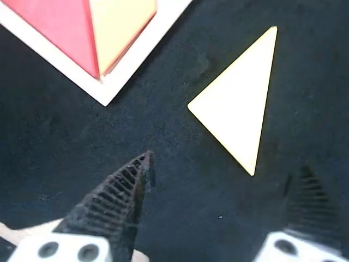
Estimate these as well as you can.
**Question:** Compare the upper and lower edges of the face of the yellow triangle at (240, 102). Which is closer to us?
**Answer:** The upper edge.

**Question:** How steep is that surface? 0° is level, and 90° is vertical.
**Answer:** 0°.

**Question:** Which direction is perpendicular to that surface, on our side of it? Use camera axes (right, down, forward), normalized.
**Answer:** (0.05, 0.34, -0.94)

